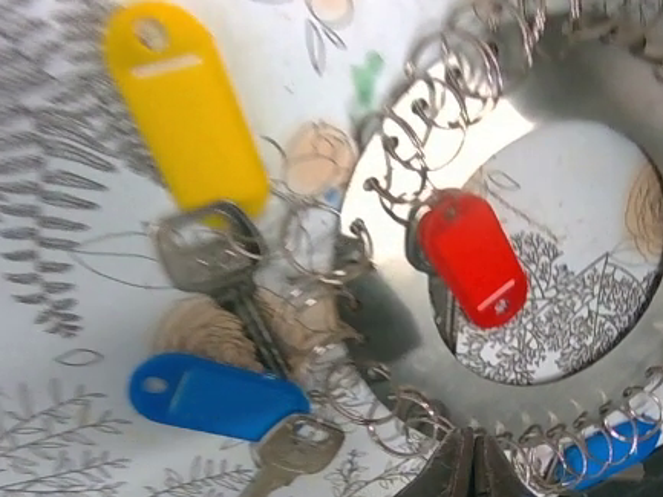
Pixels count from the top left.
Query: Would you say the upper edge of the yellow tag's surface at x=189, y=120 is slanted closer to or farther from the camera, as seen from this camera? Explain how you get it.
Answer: Normal (right, down, forward): x=0.16, y=0.31, z=-0.94
Result: closer
